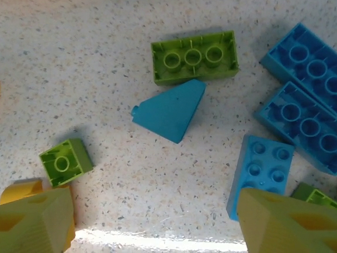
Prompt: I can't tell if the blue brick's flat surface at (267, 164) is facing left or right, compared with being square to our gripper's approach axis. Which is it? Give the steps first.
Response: Normal (right, down, forward): (-0.12, -0.02, -0.99)
Fingers: (-0.06, -0.49, 0.87)
Result: Left

